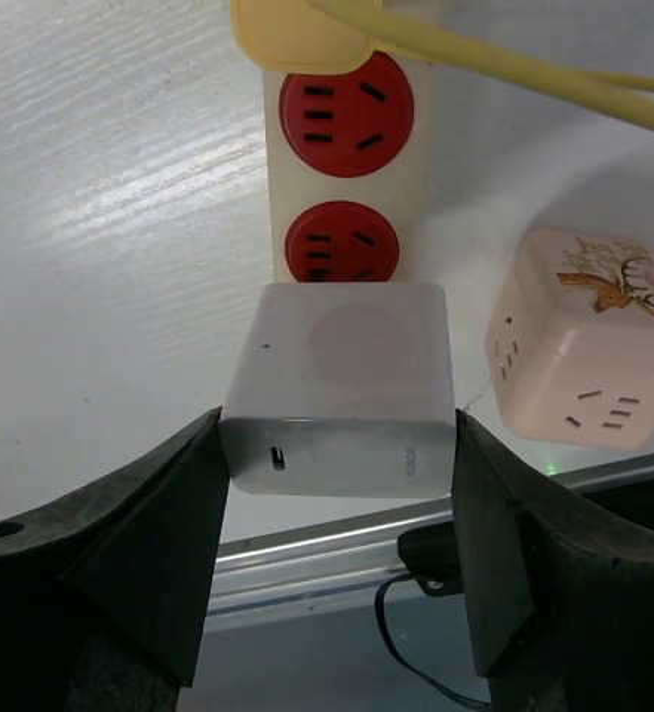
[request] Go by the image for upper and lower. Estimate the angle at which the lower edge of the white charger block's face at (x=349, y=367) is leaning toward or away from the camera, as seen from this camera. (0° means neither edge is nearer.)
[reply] toward by 50°
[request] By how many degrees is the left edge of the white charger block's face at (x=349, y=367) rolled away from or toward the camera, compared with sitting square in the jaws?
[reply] away by 2°
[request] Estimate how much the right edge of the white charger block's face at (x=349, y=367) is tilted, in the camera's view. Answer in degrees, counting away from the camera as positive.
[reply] -4
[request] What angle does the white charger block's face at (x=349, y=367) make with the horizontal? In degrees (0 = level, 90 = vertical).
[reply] 87°
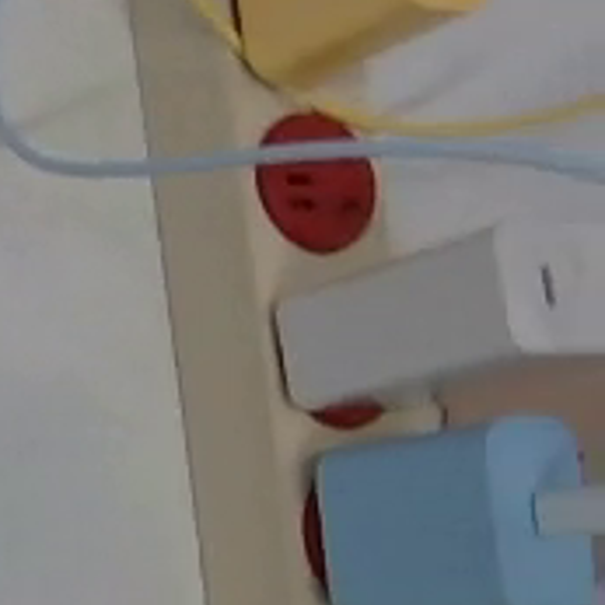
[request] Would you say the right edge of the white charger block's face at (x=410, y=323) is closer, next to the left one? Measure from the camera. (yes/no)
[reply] yes
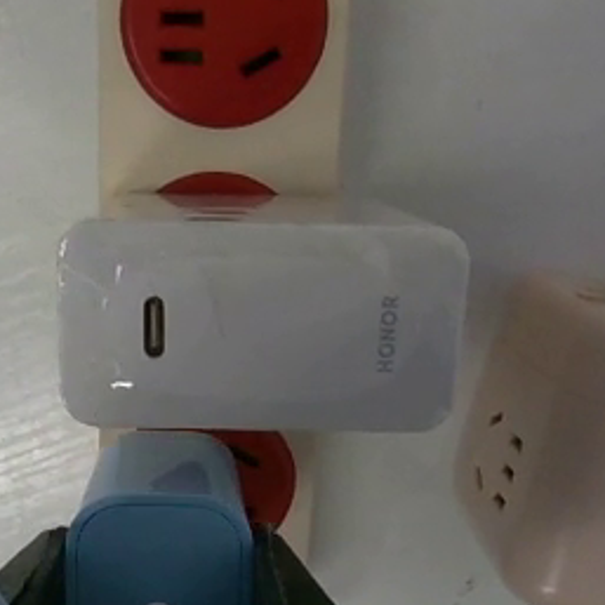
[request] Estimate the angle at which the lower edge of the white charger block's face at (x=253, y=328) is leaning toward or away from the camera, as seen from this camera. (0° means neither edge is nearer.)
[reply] away by 11°
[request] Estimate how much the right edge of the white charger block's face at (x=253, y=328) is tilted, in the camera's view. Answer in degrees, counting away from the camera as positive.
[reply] 3
